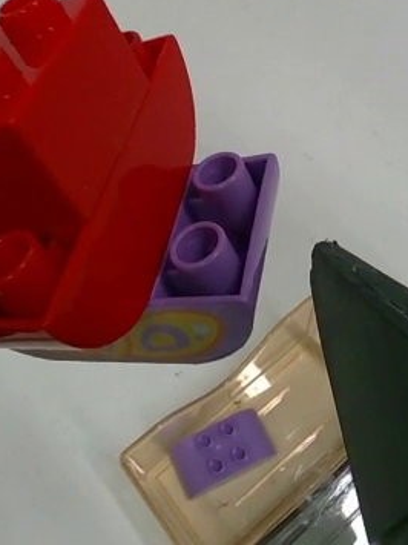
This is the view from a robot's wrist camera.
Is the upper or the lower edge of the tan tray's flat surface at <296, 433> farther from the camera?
the upper edge
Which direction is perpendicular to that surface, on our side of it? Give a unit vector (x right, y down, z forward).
[-0.05, -0.43, -0.90]
